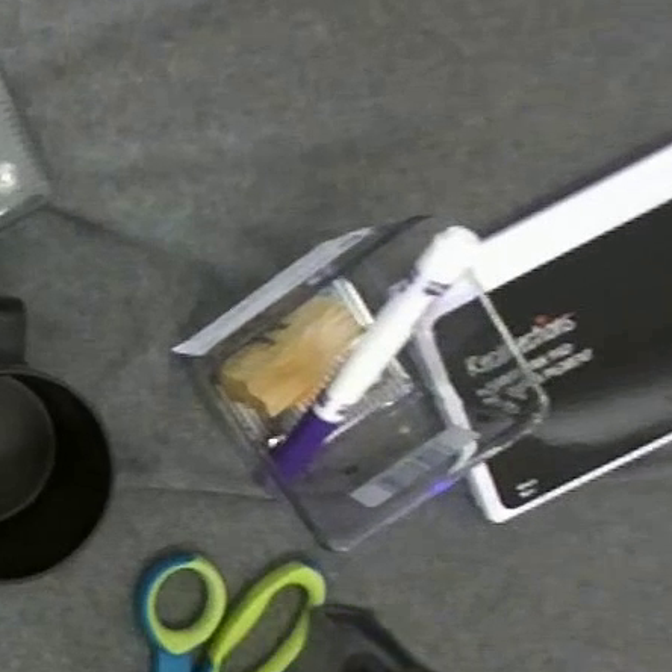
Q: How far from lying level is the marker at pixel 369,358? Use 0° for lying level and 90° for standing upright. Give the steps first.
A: Ends: lower 278,475; upper 468,229
Axis, upper to lower (right, down, forward): [-0.45, 0.70, 0.55]
Up: [0.40, 0.11, -0.91]
Result: 37 deg
